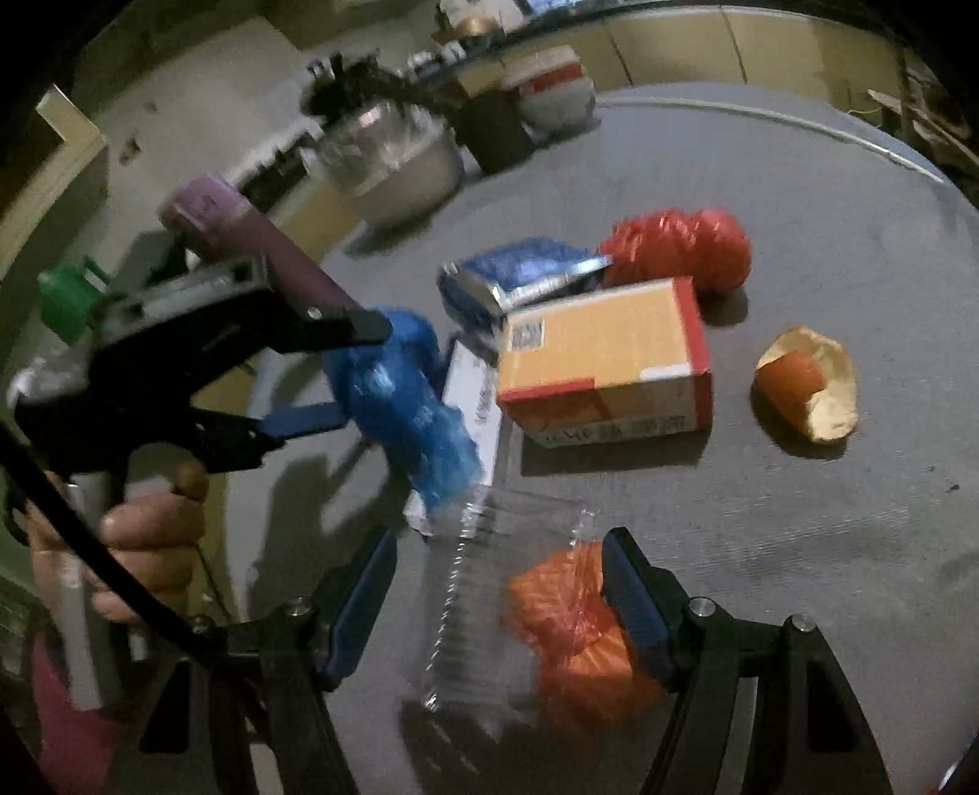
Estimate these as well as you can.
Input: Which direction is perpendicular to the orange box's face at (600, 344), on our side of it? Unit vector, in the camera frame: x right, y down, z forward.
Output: (-0.49, -0.50, -0.72)
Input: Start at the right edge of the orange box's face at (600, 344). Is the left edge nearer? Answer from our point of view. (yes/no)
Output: No.
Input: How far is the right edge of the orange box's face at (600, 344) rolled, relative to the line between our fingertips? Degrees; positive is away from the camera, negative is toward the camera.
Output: -29
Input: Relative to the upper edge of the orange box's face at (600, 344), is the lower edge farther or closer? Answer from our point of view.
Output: Closer.
